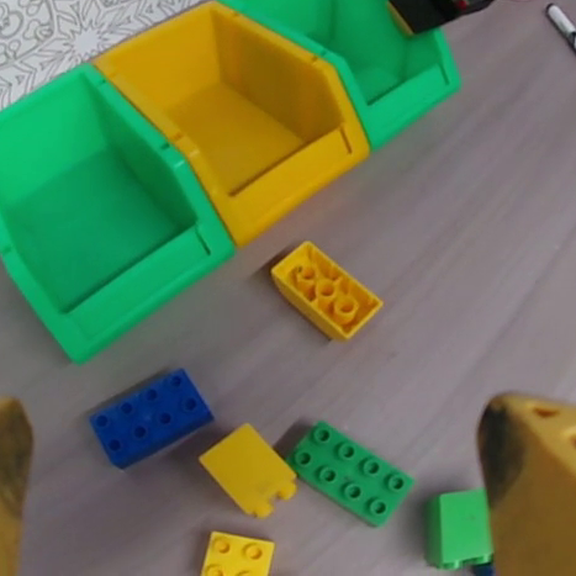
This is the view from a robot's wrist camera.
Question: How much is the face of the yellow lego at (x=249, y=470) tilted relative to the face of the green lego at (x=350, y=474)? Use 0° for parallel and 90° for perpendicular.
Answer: 2°

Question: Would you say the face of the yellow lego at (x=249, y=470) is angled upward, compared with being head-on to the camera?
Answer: yep

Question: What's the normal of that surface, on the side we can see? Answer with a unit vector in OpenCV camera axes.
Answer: x=-0.01, y=-0.48, z=-0.88

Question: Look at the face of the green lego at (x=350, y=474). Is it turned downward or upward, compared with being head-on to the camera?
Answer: up

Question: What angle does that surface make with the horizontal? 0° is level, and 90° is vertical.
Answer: 2°

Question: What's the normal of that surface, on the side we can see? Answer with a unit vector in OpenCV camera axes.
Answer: x=-0.01, y=-0.51, z=-0.86

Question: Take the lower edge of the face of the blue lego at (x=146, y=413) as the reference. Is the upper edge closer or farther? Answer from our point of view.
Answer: farther

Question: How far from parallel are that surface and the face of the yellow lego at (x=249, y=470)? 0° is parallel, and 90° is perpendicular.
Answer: 1°

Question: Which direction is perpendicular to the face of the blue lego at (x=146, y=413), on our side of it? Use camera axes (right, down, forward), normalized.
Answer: x=-0.02, y=-0.47, z=-0.88

